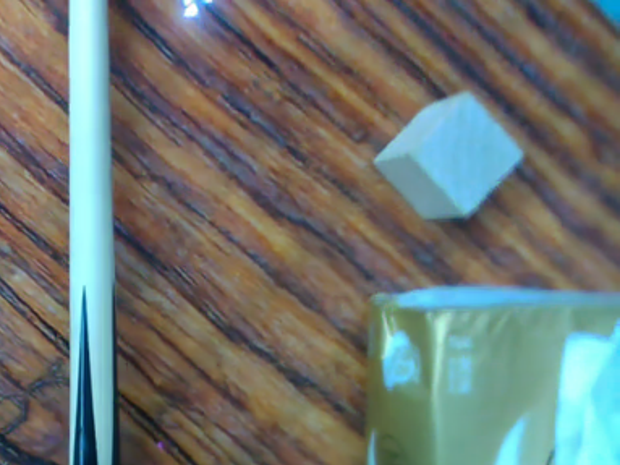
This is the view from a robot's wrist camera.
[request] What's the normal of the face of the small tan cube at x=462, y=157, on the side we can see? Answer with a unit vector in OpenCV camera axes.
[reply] [0.33, -0.01, -0.95]
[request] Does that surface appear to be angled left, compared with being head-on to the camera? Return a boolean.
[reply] False
